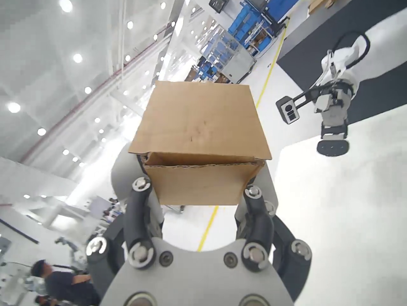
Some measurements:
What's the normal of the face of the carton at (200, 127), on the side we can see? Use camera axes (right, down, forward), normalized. x=0.05, y=-0.58, z=-0.82
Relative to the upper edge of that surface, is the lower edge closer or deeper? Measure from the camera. Closer
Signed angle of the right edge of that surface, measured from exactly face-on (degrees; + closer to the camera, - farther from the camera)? -3
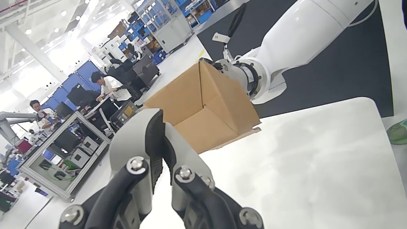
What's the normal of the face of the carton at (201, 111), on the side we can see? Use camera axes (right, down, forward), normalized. x=-0.31, y=-0.05, z=-0.95
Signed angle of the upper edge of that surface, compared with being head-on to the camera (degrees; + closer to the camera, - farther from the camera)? -4
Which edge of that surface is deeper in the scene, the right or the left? The left edge
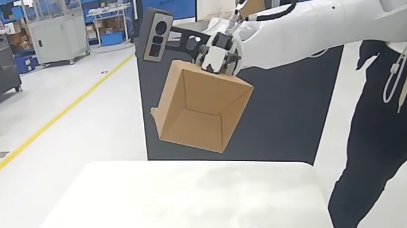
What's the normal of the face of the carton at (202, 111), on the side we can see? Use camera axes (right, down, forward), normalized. x=0.28, y=0.31, z=-0.91
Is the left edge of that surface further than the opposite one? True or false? False
